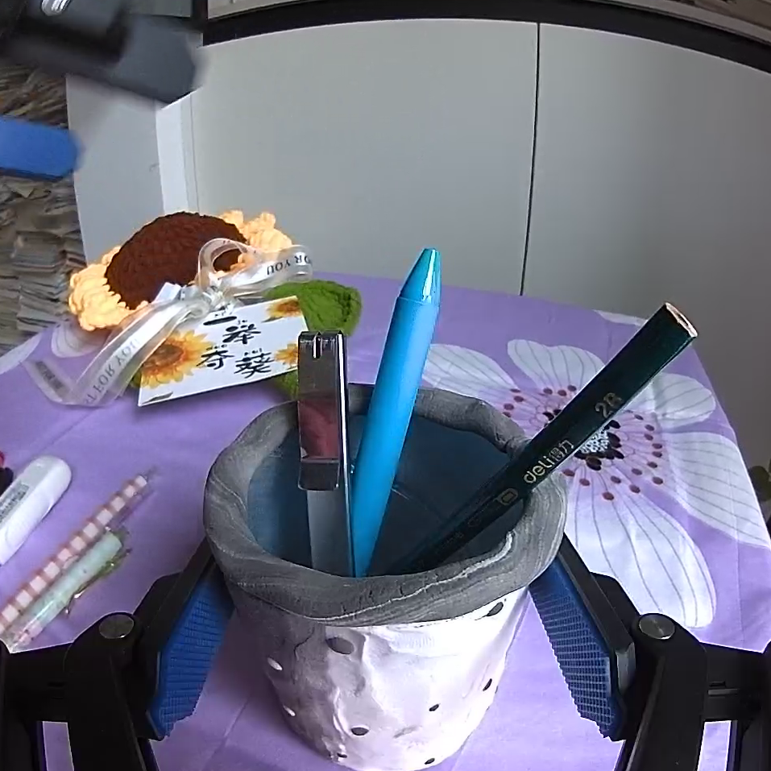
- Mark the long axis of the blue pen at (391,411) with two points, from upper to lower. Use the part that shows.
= (430,248) and (351,575)
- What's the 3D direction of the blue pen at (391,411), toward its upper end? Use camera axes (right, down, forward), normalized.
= [0.23, -0.97, -0.11]
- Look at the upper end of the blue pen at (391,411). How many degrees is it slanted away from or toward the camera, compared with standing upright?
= 25 degrees away from the camera
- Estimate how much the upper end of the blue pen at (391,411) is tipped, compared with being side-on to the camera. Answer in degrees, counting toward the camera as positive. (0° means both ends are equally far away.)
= 10
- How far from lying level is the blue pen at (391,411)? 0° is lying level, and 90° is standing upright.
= 62 degrees
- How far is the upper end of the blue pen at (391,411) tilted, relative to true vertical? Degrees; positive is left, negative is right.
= -14
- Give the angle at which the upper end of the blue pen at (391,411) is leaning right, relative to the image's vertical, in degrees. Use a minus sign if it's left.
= 14
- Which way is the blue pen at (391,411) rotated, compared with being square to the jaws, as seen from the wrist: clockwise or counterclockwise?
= clockwise
